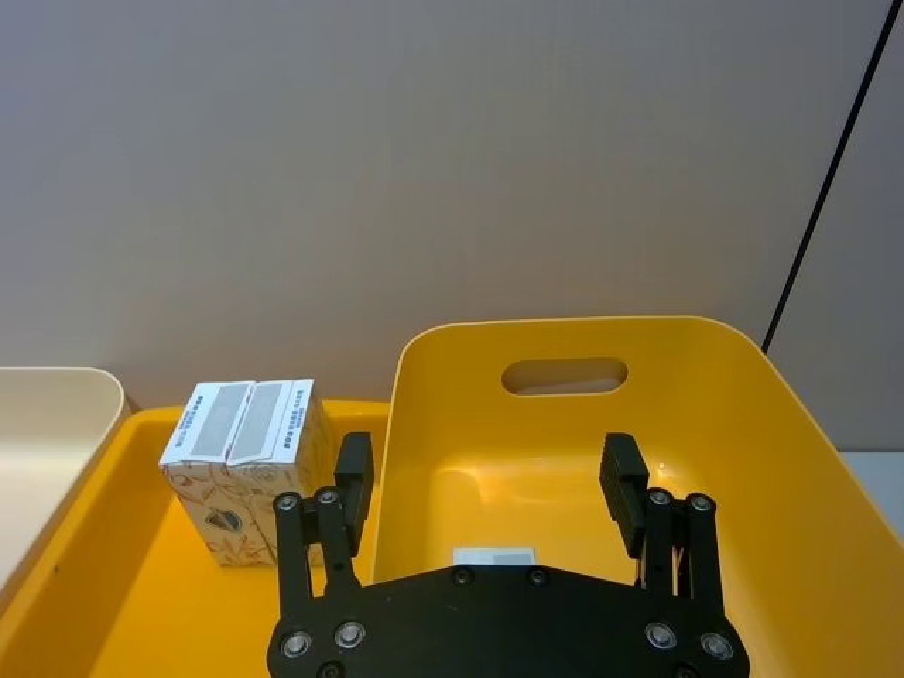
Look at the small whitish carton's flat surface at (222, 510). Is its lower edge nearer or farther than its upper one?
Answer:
Farther.
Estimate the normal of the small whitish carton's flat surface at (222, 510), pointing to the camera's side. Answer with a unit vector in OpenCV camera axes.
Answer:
(0.00, 0.62, -0.79)
